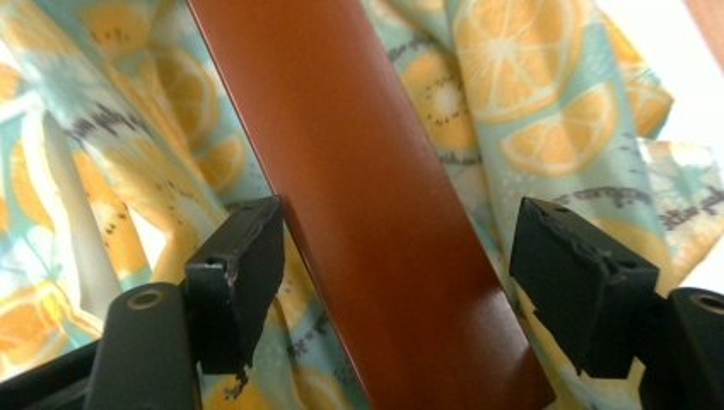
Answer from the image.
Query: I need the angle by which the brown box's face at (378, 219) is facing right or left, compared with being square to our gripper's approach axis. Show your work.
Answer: Normal (right, down, forward): (0.08, -0.10, -0.99)
Fingers: (-0.01, -0.31, 0.95)
Result: Right by 4 deg.
